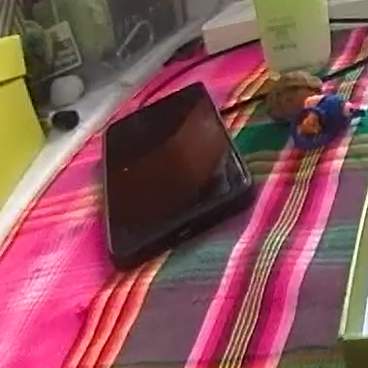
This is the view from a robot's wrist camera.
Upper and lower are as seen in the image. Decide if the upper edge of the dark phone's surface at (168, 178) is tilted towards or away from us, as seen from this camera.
Away from us
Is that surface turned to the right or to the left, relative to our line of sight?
To the left
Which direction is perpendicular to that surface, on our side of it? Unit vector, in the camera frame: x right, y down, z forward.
(-0.37, -0.80, -0.47)
